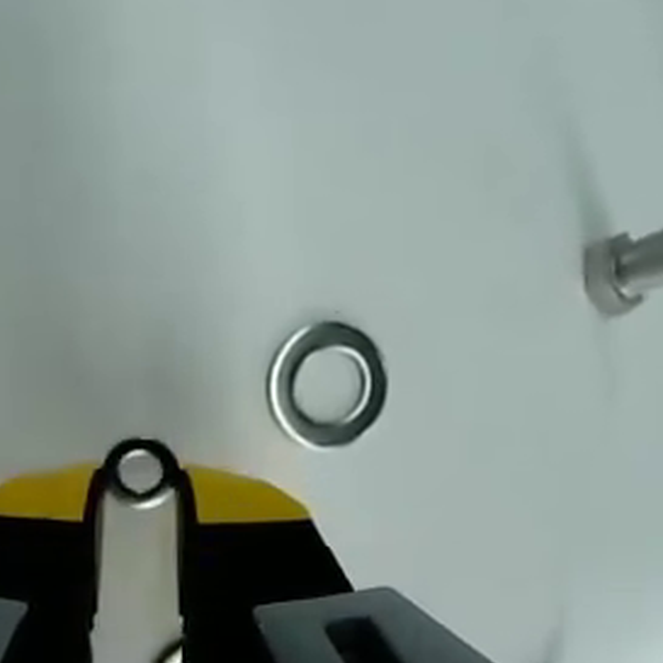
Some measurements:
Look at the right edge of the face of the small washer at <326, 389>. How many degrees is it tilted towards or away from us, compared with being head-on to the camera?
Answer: Away from us by 20°
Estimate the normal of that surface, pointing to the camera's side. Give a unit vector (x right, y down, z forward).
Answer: [0.34, -0.09, -0.94]
